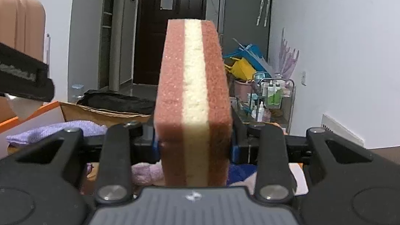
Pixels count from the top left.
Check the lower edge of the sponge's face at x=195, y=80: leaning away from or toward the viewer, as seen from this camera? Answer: toward the viewer
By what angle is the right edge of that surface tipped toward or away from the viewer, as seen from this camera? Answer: 0°
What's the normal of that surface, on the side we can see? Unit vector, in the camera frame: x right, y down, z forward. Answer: x=0.00, y=-0.72, z=-0.69
